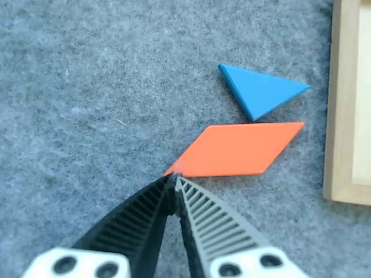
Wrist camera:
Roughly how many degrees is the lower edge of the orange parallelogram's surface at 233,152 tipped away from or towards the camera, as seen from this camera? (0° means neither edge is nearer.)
3 degrees towards the camera
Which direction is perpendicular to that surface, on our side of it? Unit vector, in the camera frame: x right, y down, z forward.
x=-0.01, y=-0.10, z=-0.99
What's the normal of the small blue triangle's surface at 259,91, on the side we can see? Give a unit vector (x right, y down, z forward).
x=-0.02, y=-0.05, z=-1.00
